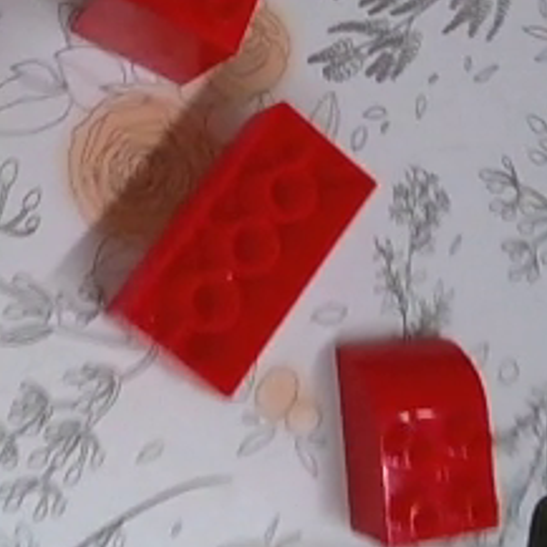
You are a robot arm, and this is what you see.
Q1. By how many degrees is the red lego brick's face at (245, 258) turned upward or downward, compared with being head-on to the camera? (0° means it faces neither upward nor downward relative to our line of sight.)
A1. 4° up

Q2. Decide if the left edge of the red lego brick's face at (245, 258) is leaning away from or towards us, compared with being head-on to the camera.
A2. Towards

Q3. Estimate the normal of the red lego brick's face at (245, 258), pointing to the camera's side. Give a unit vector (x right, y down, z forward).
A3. x=0.36, y=-0.05, z=-0.93

